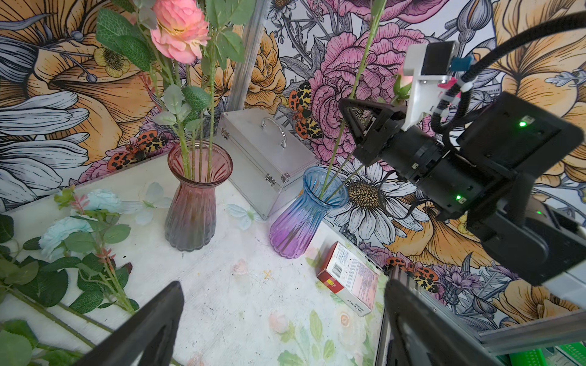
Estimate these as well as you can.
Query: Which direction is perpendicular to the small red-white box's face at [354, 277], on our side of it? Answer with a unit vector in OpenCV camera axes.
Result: x=0.40, y=-0.66, z=-0.63
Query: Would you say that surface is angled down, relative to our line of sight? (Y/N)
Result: N
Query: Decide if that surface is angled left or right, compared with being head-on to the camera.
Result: Right.
